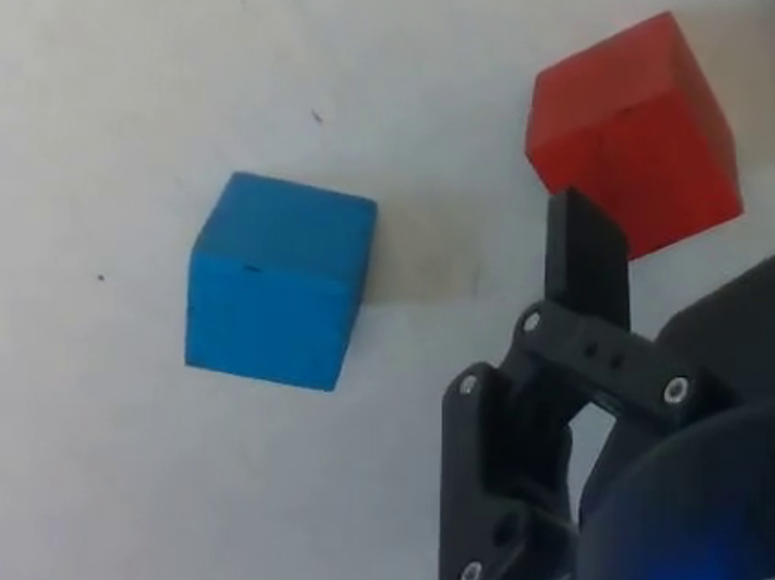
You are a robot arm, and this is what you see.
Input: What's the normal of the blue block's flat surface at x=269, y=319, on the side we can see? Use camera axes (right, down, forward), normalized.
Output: (-0.17, 0.62, -0.77)
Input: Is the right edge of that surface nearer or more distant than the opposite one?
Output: nearer
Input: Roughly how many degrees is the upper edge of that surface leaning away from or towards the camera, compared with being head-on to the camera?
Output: 41° towards
